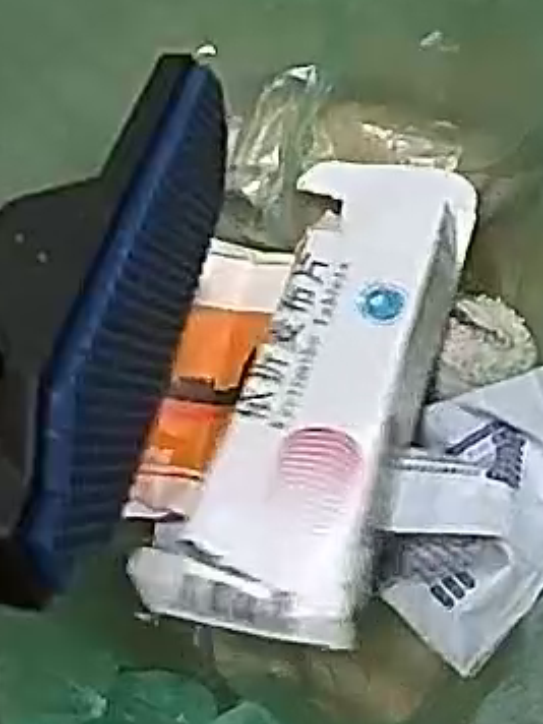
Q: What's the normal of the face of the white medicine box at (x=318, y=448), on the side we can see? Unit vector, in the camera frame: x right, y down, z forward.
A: x=-0.29, y=-0.36, z=-0.89
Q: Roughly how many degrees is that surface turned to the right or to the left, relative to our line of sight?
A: 16 deg to the left
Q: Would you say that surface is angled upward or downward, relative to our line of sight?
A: Upward
